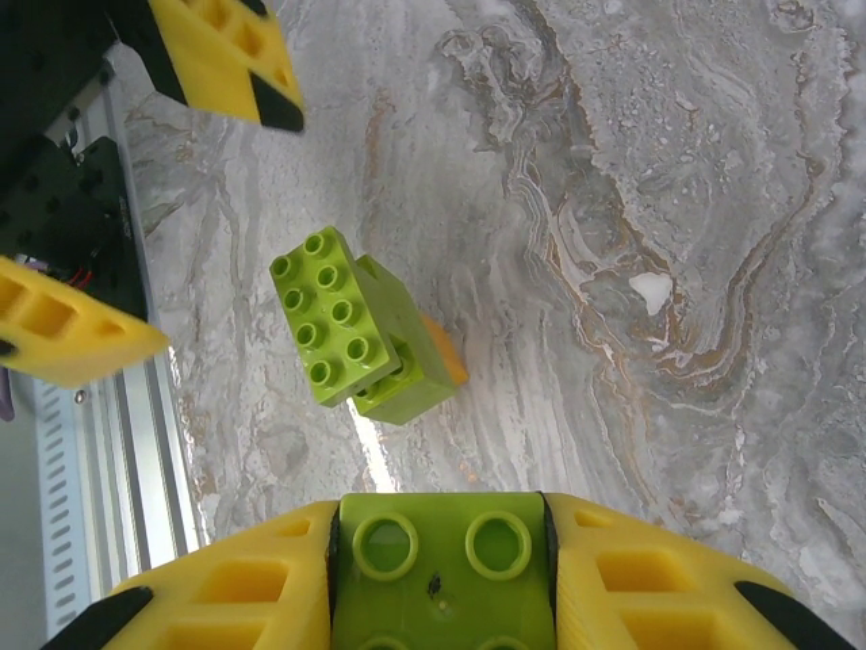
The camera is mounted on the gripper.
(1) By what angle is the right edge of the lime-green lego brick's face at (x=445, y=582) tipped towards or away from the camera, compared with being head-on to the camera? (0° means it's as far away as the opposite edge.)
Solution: 1 deg away from the camera.
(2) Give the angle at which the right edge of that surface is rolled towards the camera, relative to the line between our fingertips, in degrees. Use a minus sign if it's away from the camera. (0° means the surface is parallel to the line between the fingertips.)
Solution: -1
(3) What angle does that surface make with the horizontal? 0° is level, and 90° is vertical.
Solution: 25 deg.
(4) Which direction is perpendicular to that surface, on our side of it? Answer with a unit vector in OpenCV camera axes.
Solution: x=0.00, y=-0.49, z=-0.87
